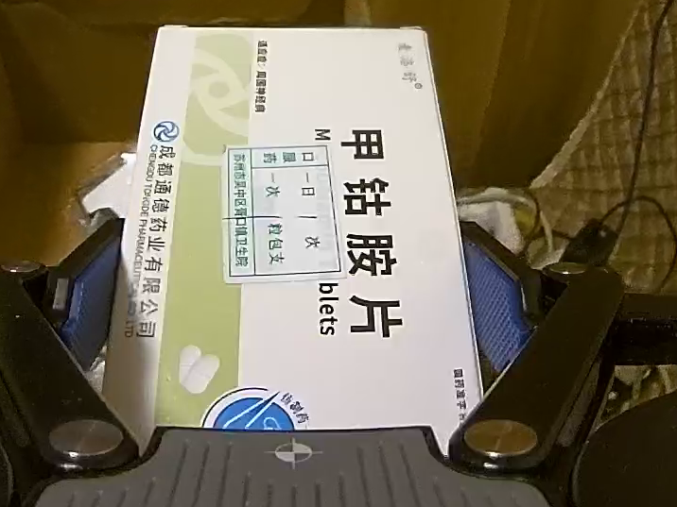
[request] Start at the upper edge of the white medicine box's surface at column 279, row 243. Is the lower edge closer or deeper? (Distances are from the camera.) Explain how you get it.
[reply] Normal (right, down, forward): x=0.06, y=-0.47, z=-0.88
Result: Closer
